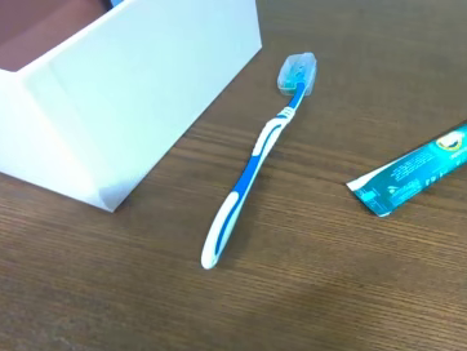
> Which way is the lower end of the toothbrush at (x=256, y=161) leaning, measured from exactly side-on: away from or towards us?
towards
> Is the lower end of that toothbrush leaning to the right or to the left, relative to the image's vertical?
left
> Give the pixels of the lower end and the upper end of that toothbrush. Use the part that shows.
(x=201, y=267) and (x=312, y=54)
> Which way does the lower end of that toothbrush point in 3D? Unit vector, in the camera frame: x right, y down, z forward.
(-0.38, 0.70, -0.60)
